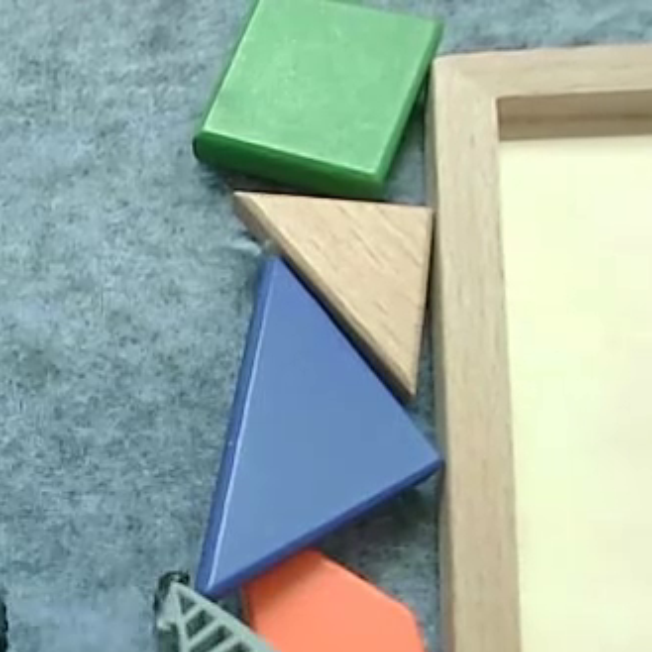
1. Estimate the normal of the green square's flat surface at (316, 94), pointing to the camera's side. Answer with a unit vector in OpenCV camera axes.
x=0.07, y=-0.41, z=-0.91
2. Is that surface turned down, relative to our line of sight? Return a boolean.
false
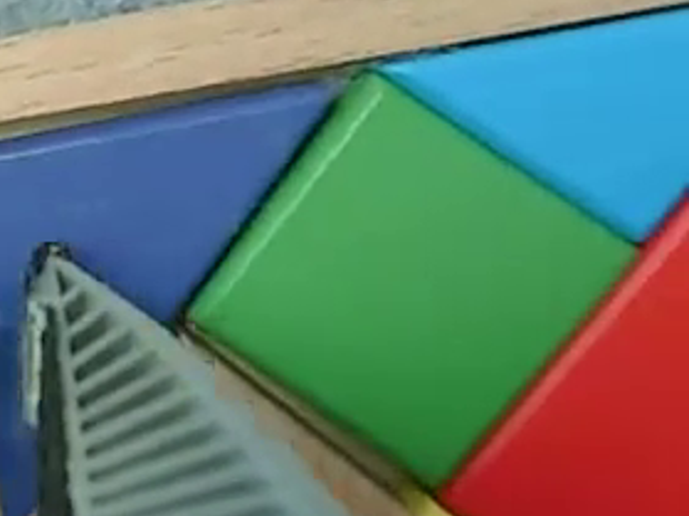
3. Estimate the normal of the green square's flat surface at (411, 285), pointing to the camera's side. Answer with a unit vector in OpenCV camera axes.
x=0.22, y=0.24, z=-0.95
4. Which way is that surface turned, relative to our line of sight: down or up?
down
